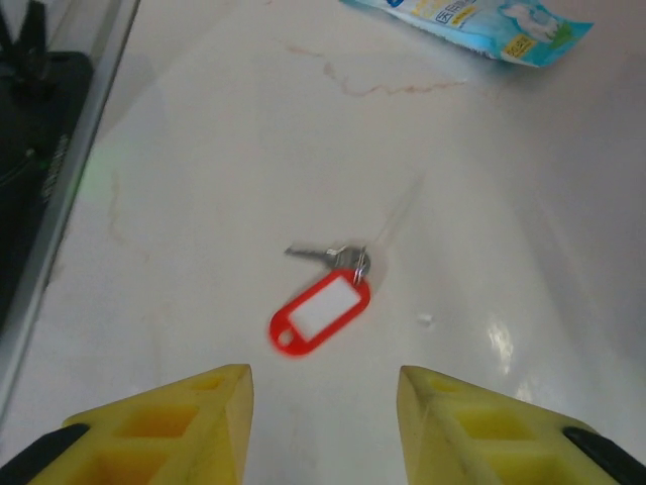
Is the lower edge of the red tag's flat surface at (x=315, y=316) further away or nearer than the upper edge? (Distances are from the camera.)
nearer

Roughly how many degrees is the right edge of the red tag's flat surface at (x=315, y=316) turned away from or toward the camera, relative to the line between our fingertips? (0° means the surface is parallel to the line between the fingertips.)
away by 3°

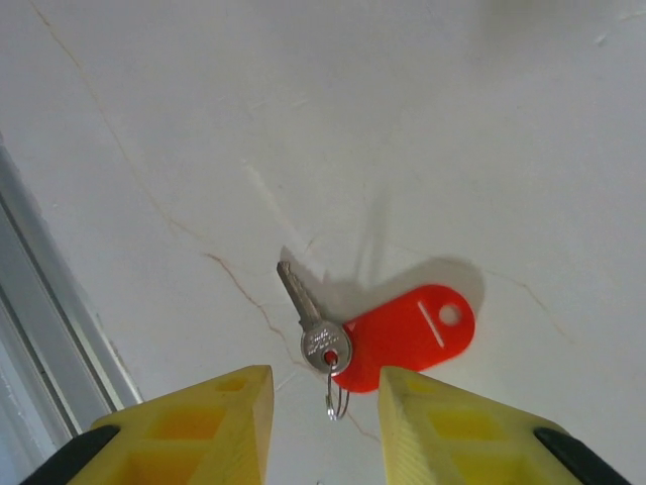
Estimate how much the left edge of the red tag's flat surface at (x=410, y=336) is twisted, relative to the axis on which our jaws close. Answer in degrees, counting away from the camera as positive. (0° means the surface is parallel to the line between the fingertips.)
20

